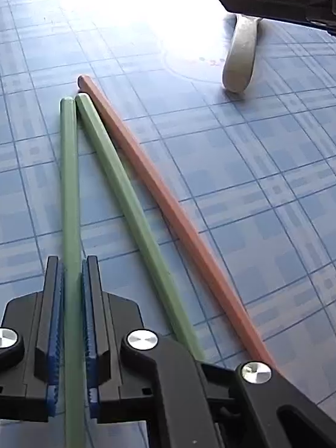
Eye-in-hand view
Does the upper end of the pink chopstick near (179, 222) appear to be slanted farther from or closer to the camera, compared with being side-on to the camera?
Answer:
farther
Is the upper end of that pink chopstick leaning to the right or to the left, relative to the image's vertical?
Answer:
left
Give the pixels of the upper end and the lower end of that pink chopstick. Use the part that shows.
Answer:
(80, 75) and (268, 372)
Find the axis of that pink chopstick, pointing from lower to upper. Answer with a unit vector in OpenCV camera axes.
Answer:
[-0.51, -0.80, 0.31]
